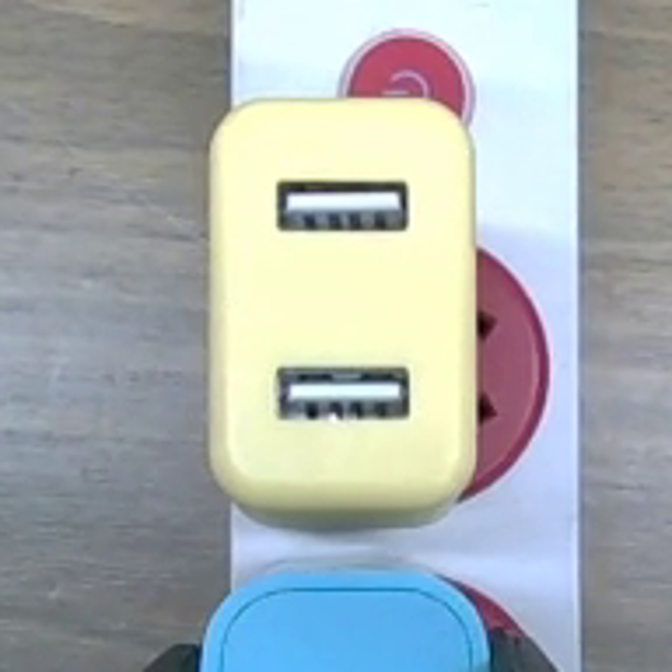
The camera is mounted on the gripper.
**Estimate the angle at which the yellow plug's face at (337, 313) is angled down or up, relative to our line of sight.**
up by 9°

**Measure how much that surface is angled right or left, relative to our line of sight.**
0°

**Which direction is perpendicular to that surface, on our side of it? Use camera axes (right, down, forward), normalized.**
(0.00, -0.14, -0.99)

